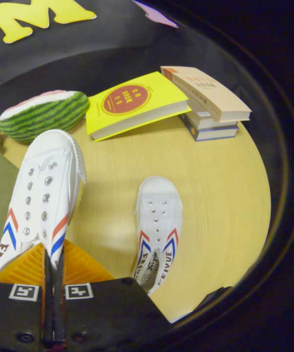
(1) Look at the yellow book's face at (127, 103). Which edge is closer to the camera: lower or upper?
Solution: the lower edge
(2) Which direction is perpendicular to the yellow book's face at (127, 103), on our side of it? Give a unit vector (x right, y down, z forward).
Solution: x=-0.24, y=-0.33, z=-0.91
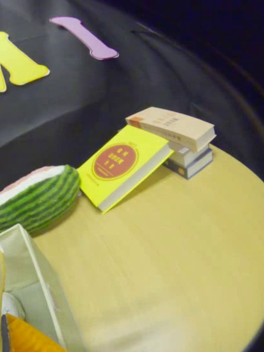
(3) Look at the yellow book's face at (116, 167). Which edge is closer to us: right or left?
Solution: the right edge
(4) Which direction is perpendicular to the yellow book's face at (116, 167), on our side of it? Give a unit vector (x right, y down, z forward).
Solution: x=-0.37, y=-0.65, z=-0.67
